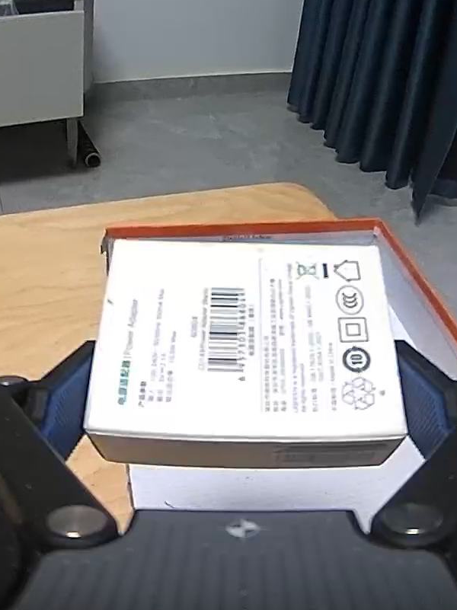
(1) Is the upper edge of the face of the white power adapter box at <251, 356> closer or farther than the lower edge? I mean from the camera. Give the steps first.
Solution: Normal (right, down, forward): x=0.01, y=-0.53, z=-0.85
Result: Farther
